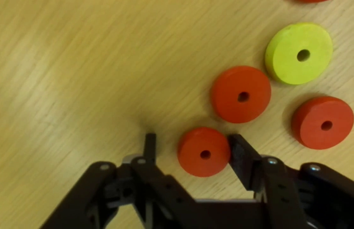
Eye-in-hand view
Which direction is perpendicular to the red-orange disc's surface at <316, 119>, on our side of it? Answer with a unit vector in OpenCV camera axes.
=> (0.12, 0.37, -0.92)
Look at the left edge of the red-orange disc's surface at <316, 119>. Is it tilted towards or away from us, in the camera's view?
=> towards
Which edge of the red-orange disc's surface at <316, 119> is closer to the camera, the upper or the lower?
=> upper
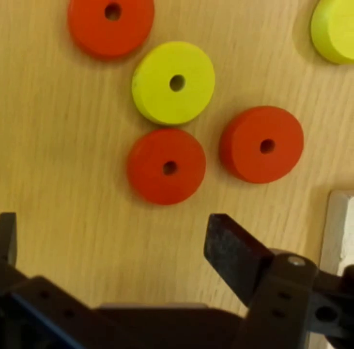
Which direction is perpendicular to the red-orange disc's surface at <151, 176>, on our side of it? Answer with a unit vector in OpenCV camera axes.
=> (0.41, 0.25, -0.88)
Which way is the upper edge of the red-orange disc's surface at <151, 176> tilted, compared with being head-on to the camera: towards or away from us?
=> towards
